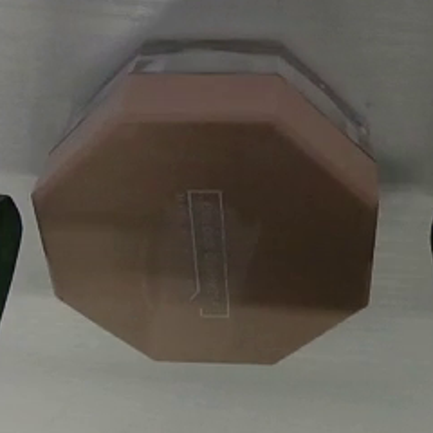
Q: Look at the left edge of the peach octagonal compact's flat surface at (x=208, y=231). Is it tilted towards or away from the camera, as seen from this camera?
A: away from the camera
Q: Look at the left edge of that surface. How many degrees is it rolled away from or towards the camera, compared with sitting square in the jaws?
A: 3 degrees away from the camera
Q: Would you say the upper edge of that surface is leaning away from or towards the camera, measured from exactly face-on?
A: towards the camera
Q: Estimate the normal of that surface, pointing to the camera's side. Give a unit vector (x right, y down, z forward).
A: [-0.10, 0.63, -0.77]
